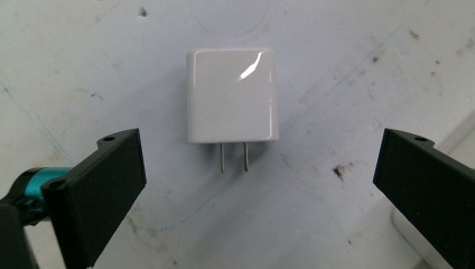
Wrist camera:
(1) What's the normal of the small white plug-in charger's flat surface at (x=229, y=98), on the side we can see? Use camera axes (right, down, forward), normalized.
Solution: x=0.06, y=-0.02, z=-1.00
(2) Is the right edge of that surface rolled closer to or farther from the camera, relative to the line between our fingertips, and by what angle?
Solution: 3° farther.
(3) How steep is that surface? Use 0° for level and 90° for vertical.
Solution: 3°.
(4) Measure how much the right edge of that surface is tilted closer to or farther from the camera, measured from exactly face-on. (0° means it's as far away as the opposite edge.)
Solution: 1° farther.
